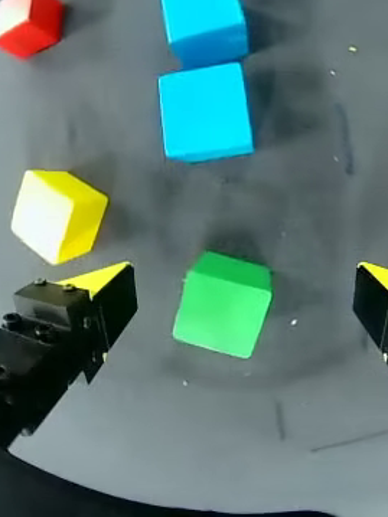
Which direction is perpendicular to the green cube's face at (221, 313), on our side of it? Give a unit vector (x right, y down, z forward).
(-0.21, 0.25, -0.95)
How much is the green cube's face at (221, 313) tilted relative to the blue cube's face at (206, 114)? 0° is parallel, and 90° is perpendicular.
1°
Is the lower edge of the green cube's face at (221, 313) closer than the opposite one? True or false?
false
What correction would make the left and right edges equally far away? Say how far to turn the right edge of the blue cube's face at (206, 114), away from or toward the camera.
turn it 11° away from the camera
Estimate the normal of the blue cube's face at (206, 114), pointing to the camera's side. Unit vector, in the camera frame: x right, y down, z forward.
(-0.22, 0.25, -0.94)
